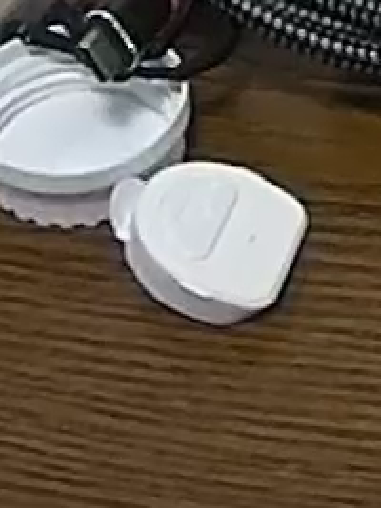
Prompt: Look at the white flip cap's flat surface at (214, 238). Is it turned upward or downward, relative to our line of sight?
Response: upward

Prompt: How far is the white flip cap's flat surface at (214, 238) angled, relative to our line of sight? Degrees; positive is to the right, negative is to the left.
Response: 12

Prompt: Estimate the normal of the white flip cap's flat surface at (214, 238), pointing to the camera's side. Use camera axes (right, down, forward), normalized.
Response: (0.17, -0.53, -0.83)

